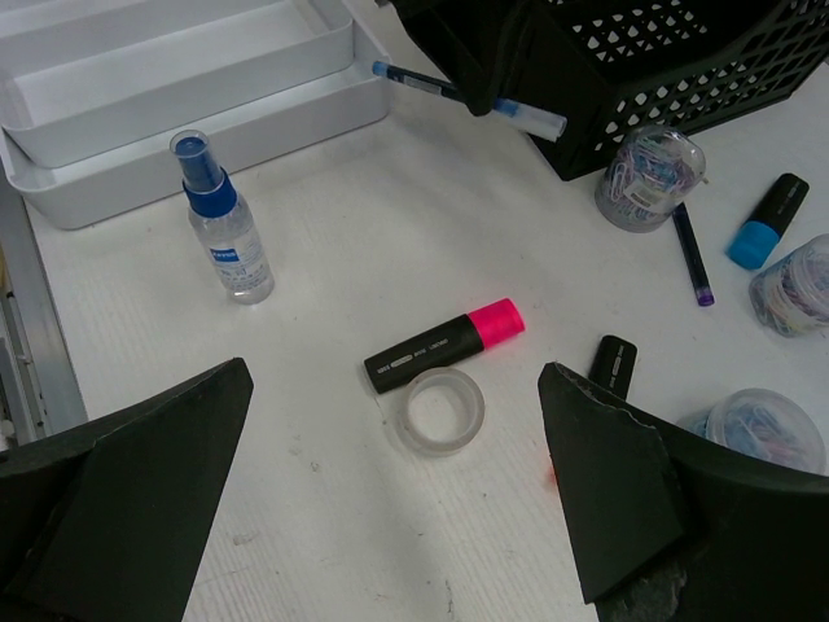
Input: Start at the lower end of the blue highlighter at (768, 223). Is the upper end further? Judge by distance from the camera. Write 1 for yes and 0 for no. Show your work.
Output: Ends: upper (799, 176); lower (740, 265)
Axis, lower to upper (right, down, forward): (0.66, -0.65, 0.38)
Result: 1
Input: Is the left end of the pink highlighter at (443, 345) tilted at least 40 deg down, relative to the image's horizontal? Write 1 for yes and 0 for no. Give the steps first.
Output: Ends: left (368, 377); right (519, 312)
Result: 0
